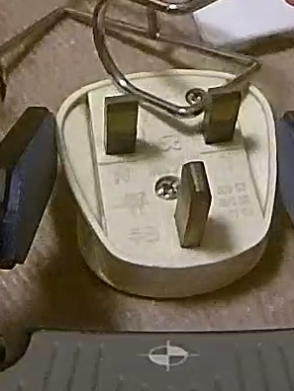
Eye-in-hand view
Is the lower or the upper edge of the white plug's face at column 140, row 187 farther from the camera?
The upper edge
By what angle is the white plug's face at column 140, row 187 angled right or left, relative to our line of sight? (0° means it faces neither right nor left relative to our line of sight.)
2° left
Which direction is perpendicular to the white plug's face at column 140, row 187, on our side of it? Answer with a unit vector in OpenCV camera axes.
(-0.03, -0.40, -0.92)
